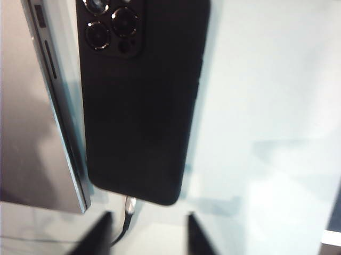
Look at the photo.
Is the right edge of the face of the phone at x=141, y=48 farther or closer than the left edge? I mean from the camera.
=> closer
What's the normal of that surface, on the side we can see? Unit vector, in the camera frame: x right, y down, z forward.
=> x=-0.27, y=0.35, z=-0.90
